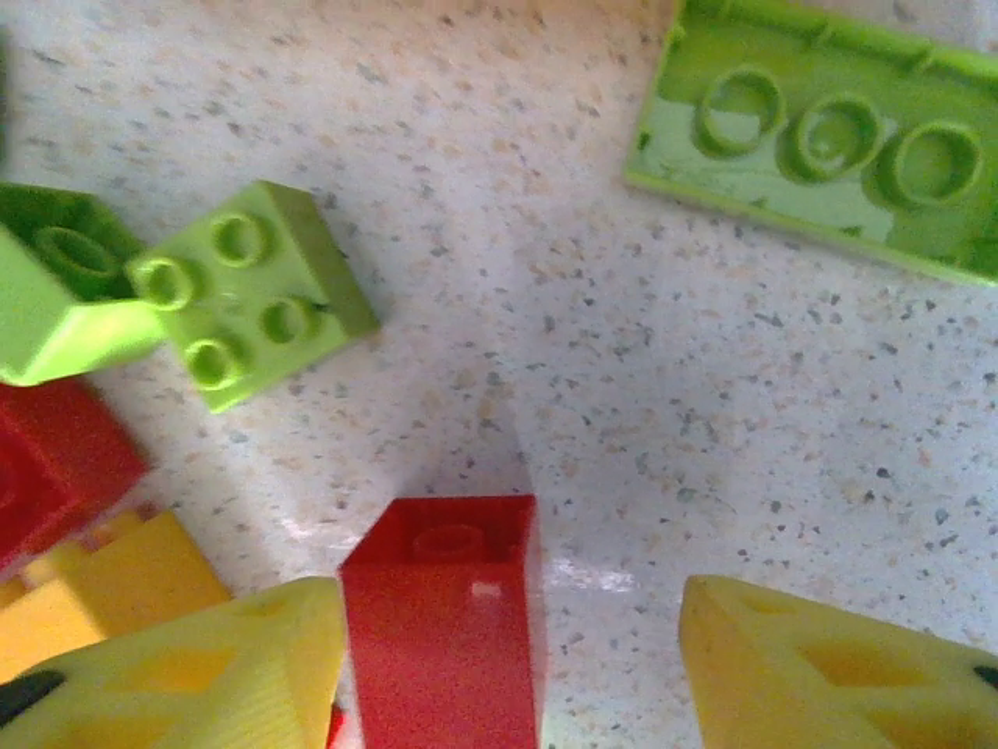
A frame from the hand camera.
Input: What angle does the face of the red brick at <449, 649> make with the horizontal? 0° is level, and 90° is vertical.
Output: 2°
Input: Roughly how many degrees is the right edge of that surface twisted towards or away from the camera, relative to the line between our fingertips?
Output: towards the camera by 6°
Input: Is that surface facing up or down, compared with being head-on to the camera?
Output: down
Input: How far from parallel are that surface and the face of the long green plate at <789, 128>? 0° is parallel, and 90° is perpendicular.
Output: 9°
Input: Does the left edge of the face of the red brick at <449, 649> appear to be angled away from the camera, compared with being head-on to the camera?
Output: yes
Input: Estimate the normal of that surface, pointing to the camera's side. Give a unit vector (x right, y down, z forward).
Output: [-0.11, 0.15, -0.98]
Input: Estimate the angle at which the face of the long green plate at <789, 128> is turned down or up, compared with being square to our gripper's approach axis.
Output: up by 8°
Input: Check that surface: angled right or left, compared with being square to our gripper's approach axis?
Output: left
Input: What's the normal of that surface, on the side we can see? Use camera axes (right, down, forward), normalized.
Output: [-0.15, 0.30, -0.94]
